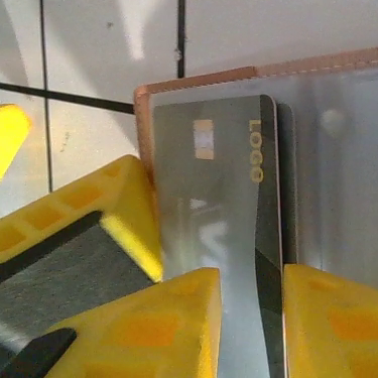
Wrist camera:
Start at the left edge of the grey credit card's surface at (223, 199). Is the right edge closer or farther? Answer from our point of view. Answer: Closer.
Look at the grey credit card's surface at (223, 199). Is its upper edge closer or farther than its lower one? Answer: Closer.
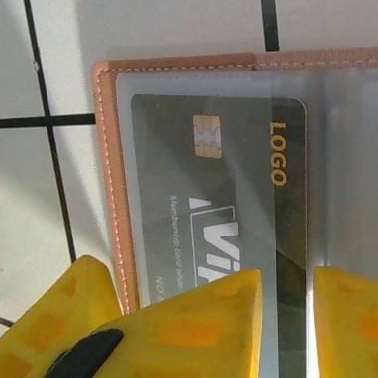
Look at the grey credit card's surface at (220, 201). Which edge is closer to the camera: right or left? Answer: Right.
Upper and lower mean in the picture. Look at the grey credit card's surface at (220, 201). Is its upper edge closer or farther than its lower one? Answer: Closer.
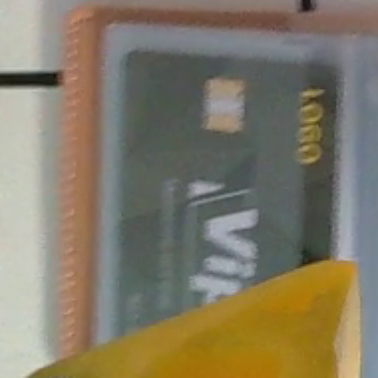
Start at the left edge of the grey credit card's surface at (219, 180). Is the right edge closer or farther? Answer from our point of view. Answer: Closer.
